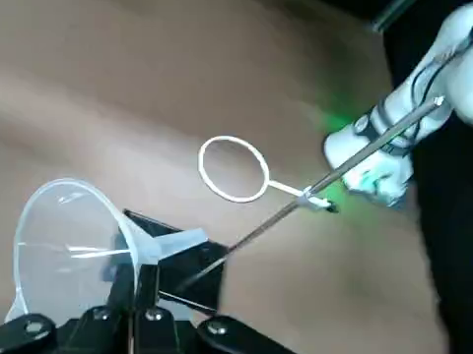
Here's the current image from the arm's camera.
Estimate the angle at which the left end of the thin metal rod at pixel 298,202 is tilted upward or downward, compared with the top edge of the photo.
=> 37 degrees downward
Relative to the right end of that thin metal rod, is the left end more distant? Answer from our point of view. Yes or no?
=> yes
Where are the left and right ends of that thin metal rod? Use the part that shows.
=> 176,292 and 441,95
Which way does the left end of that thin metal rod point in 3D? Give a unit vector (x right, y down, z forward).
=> (-0.38, 0.45, 0.81)
